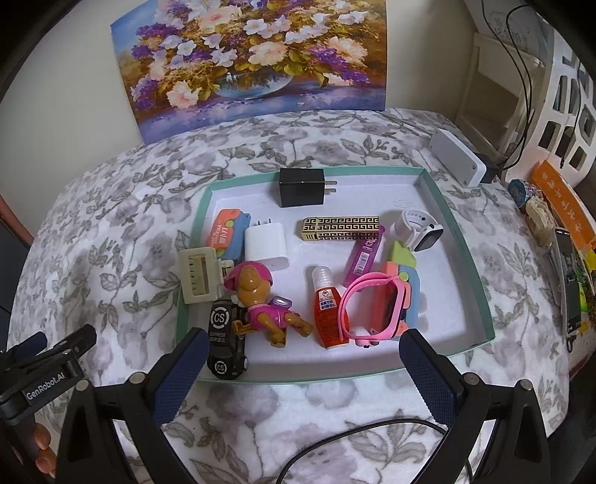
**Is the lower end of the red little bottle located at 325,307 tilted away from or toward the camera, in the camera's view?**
toward

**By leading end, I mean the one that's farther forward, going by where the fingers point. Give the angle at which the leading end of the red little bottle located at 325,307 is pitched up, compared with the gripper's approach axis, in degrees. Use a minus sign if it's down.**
45

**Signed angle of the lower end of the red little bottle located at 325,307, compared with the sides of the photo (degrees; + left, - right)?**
-4

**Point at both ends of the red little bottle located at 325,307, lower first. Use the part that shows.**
328,348 and 322,265

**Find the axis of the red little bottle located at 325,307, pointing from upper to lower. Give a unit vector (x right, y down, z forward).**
[0.02, 0.82, -0.57]

